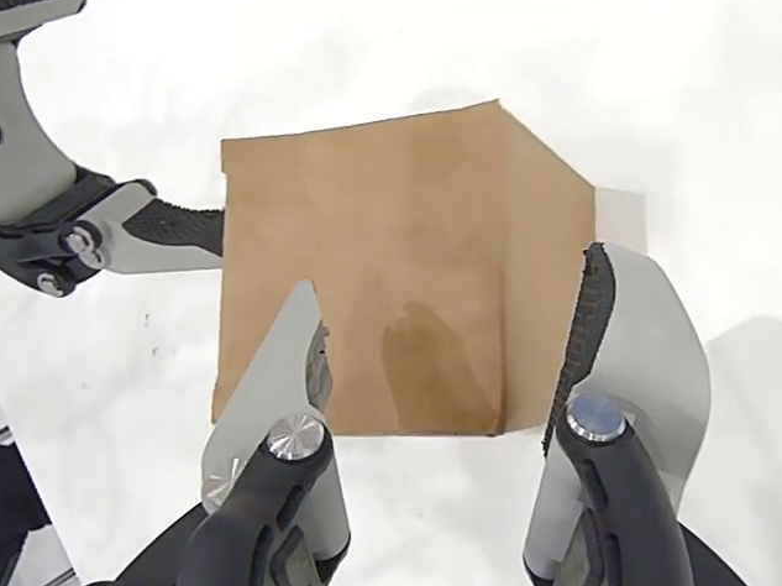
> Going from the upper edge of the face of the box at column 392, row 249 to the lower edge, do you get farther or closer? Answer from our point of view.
Closer
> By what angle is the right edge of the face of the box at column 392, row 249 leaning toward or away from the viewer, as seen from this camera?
Toward by 25°
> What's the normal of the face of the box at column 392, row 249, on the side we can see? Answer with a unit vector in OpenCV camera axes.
[-0.43, -0.07, -0.90]
